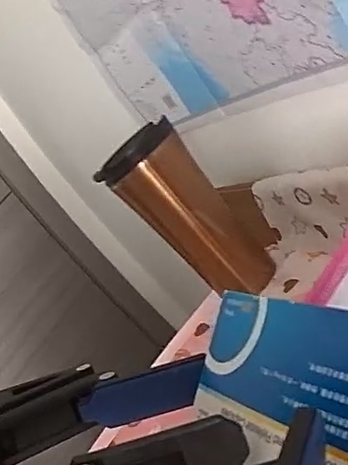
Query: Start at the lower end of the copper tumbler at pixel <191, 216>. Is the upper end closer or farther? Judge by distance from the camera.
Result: Closer.
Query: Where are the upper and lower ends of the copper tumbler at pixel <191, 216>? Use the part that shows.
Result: <126, 140> and <260, 291>
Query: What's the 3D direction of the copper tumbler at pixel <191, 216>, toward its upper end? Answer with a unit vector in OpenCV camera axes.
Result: [-0.65, -0.68, -0.34]
